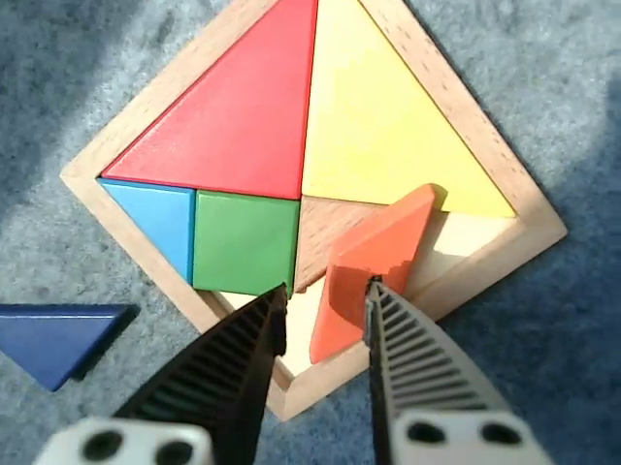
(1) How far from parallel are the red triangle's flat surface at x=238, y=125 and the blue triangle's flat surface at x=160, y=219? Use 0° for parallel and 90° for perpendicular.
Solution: 1°
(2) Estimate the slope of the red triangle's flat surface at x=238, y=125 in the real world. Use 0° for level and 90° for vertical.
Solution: 1°
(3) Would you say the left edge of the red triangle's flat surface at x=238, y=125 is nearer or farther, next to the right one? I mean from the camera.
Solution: Farther
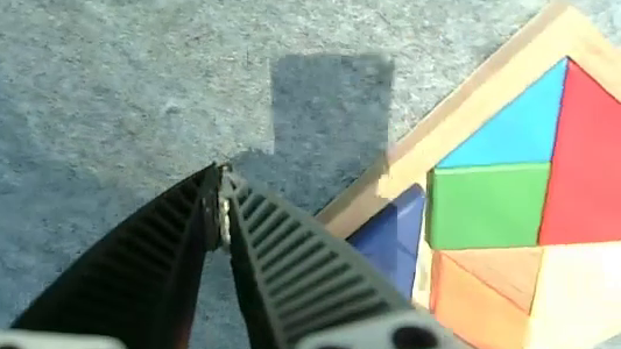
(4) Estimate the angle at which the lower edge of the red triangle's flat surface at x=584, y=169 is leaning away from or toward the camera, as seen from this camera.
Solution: Away from the camera by 39°
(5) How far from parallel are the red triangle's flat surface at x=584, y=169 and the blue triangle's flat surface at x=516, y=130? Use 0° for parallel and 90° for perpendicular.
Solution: 2°
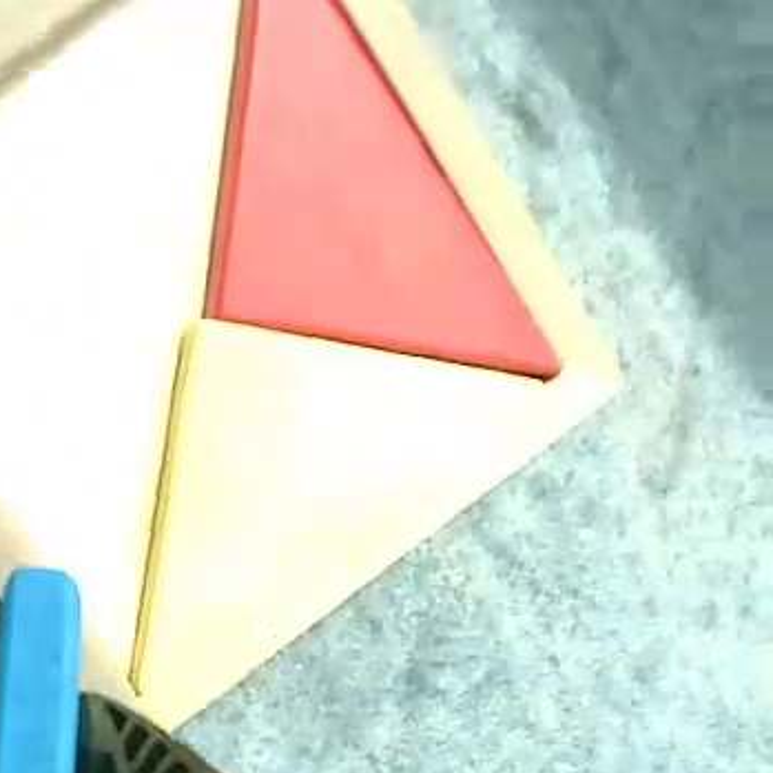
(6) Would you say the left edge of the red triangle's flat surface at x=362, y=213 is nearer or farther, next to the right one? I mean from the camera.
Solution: Nearer
